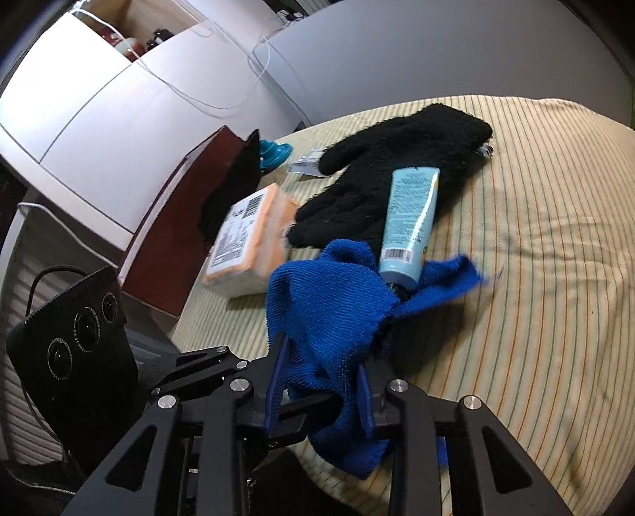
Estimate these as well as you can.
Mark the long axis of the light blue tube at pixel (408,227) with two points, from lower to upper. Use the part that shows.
(397,289) and (415,164)

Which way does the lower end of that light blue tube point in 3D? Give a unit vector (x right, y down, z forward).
[-0.30, 0.87, -0.40]

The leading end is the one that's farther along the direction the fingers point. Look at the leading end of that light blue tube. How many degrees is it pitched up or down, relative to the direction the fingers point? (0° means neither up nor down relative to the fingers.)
54 deg up

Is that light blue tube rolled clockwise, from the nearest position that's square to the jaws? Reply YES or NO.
YES

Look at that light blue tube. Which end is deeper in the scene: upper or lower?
upper

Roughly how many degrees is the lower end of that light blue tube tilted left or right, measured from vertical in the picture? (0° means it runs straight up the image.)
8 deg left

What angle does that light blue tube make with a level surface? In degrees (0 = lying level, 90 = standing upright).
0 deg

